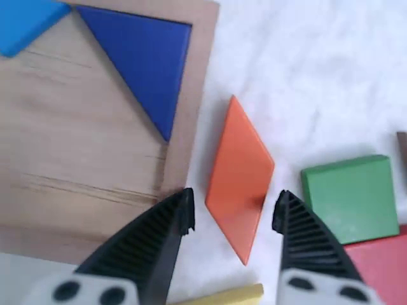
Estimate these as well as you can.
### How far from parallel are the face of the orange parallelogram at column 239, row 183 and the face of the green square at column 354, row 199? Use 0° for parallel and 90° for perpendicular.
4 degrees.

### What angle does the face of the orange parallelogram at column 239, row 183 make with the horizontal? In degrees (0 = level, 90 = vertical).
1 degree.

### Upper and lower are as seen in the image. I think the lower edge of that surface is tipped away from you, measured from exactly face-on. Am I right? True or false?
True.

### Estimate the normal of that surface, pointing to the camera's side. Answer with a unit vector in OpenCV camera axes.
[-0.02, 0.15, -0.99]

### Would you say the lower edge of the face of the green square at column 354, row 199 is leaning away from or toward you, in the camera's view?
Away from me.

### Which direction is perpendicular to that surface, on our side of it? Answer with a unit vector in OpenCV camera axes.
[-0.09, 0.16, -0.98]

